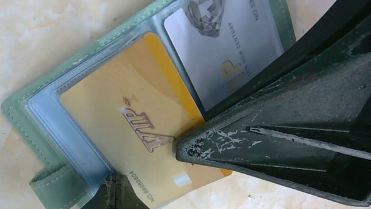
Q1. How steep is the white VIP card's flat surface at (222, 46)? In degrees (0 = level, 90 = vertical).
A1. 1°

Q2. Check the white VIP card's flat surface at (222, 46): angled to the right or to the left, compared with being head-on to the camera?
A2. Right

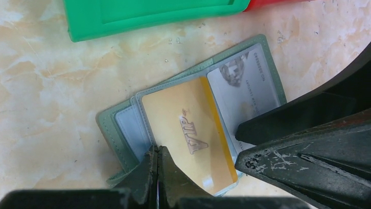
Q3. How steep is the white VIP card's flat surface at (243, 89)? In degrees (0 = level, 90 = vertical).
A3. 5°

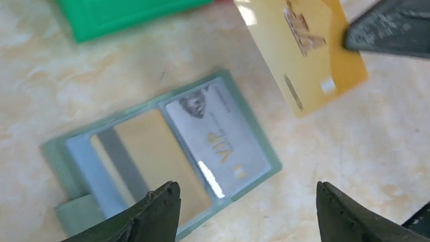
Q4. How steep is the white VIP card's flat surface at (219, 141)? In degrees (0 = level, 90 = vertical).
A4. 3°

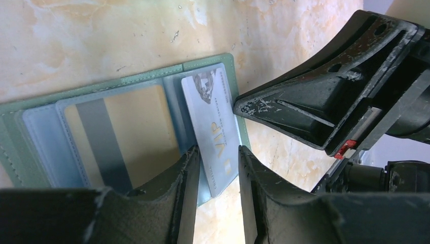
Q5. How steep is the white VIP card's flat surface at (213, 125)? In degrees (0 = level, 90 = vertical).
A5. 2°

